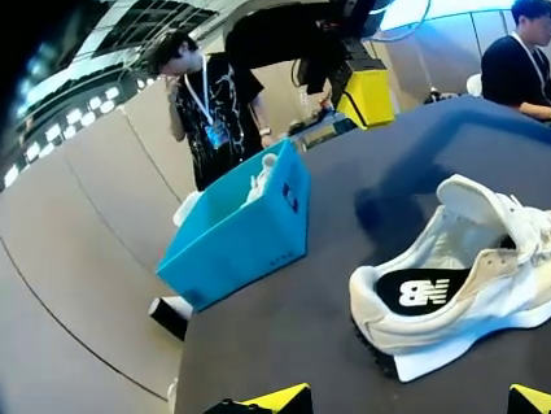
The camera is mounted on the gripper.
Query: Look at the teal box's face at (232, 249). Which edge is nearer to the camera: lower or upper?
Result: The upper edge.
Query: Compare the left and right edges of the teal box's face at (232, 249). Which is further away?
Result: The left edge.
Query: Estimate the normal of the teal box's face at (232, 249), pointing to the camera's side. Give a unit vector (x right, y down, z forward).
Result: x=-0.10, y=0.50, z=-0.86
